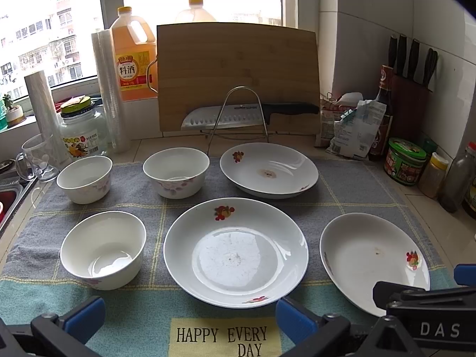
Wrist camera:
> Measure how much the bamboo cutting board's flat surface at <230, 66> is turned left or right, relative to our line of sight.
right by 6 deg
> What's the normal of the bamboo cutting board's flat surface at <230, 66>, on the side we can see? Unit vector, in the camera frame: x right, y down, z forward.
x=0.12, y=0.18, z=-0.98
